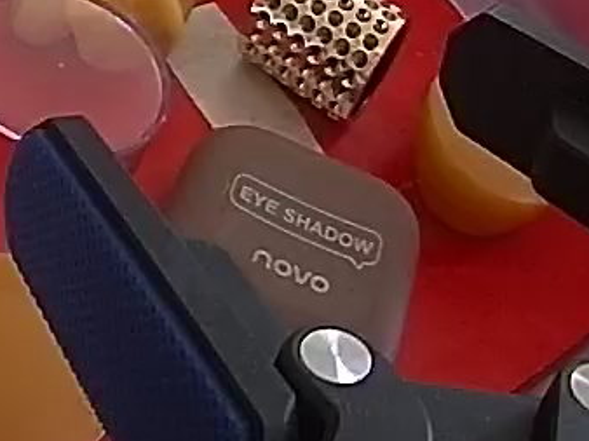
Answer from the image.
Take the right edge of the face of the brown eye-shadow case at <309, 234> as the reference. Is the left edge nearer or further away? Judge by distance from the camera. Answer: nearer
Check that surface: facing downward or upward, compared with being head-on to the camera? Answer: up
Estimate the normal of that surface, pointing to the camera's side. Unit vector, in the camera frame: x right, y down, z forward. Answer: [0.43, -0.59, -0.68]
